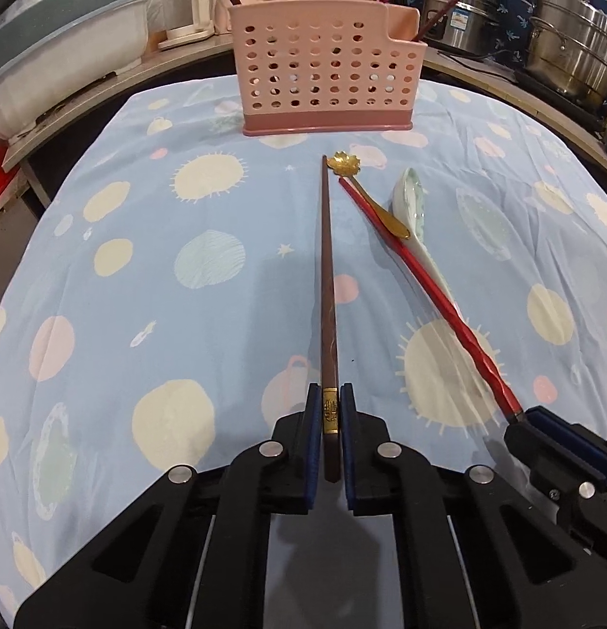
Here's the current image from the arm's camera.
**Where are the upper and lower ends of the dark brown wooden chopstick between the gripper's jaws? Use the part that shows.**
column 324, row 156 and column 333, row 482

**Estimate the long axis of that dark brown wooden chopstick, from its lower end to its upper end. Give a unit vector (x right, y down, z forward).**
(0.02, -0.84, 0.55)

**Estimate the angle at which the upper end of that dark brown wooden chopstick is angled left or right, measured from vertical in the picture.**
Left by 2 degrees.

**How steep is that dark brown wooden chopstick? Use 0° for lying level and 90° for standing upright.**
4 degrees.

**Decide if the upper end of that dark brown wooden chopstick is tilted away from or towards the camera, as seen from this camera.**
Away.

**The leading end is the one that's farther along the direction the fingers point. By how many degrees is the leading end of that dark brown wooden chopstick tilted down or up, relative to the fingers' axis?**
Up by 41 degrees.

